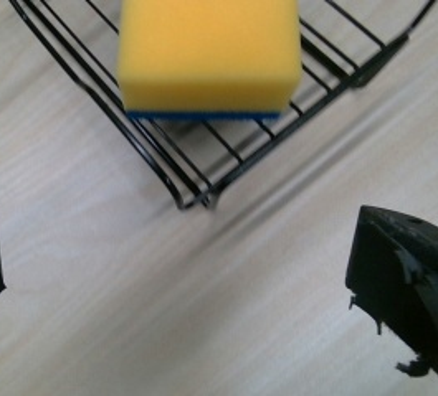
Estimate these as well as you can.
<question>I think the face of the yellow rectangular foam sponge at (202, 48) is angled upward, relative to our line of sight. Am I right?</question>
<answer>yes</answer>
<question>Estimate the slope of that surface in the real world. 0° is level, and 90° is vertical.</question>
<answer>3°</answer>
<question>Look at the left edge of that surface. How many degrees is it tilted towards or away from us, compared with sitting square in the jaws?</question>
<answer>5° away from us</answer>
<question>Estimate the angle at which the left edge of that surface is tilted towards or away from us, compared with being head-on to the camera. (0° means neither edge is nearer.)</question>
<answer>4° towards us</answer>
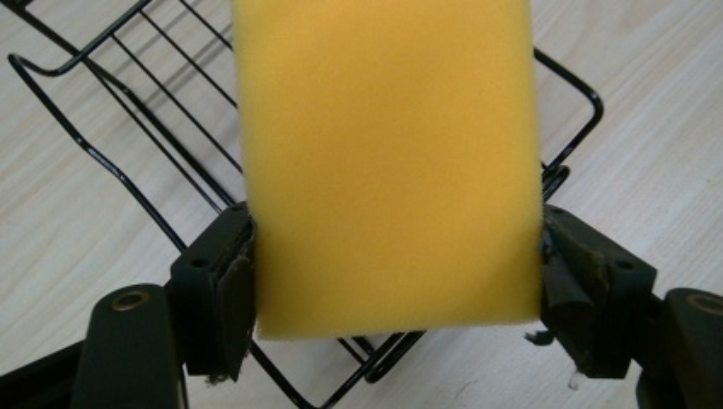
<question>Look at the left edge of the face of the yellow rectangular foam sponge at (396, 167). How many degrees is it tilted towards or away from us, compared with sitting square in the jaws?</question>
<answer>1° away from us</answer>
